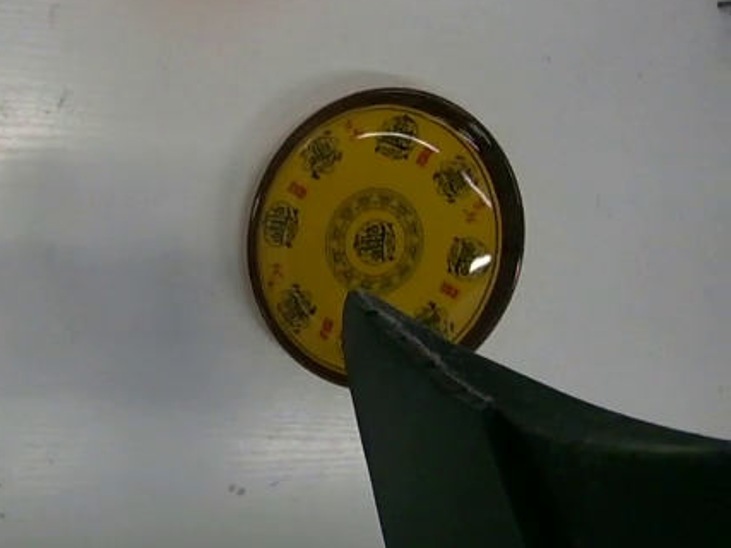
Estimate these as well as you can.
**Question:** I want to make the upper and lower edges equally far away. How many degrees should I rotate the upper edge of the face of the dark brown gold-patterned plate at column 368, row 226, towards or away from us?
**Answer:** Turn it 6° away from us.

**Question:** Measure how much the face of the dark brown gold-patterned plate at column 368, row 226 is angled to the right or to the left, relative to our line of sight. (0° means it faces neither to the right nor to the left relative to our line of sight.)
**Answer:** 28° to the right.

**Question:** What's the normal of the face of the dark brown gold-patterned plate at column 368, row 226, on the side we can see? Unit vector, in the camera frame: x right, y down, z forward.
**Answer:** [0.46, 0.15, -0.87]

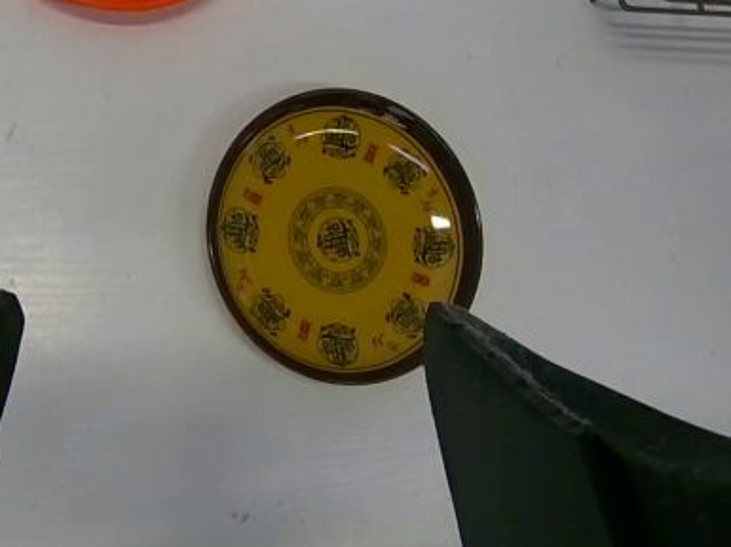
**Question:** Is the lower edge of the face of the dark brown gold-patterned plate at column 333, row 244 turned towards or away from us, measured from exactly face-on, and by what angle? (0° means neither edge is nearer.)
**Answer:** 7° towards us.

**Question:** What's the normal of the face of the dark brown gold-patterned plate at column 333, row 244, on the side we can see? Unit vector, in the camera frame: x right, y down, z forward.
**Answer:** [0.43, -0.08, -0.90]

